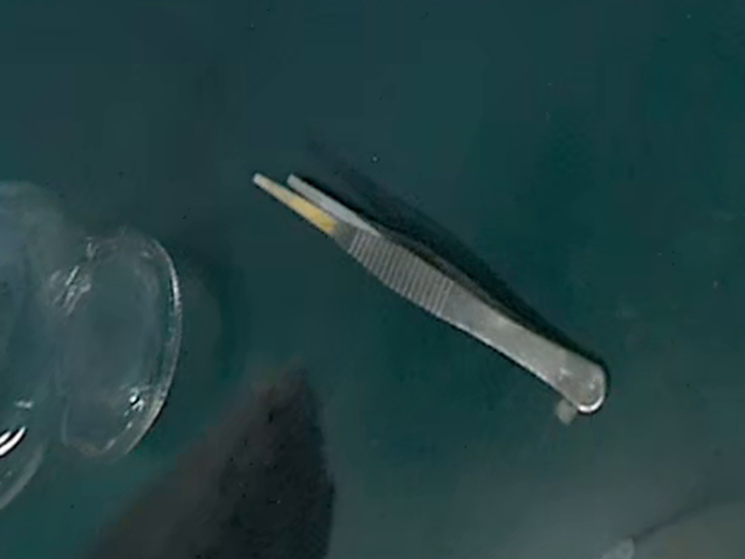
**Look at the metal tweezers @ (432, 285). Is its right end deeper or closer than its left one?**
Closer.

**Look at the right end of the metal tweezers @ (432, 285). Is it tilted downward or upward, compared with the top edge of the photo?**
Downward.

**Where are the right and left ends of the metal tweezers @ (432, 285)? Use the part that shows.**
(605, 399) and (258, 169)

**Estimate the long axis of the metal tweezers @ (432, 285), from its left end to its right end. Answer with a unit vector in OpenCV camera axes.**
[0.68, 0.45, -0.57]

